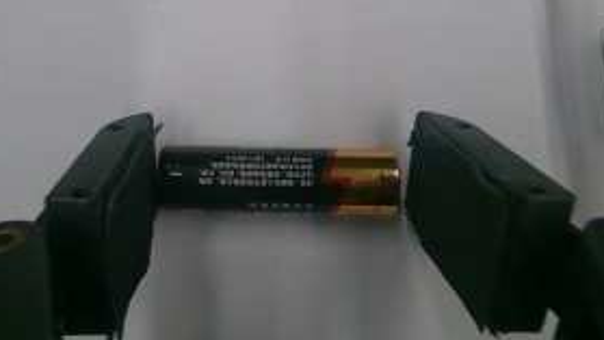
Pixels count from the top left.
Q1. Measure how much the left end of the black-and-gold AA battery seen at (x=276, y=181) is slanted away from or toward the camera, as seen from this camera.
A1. 5 deg toward the camera

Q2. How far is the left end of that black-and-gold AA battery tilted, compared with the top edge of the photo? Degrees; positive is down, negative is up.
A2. -3

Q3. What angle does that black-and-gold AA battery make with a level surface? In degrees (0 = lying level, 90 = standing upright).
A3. 1 deg

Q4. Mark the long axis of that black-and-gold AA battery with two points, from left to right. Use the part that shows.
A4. (x=158, y=175) and (x=399, y=187)

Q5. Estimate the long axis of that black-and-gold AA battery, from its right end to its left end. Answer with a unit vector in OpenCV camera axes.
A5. [-0.99, -0.04, -0.13]

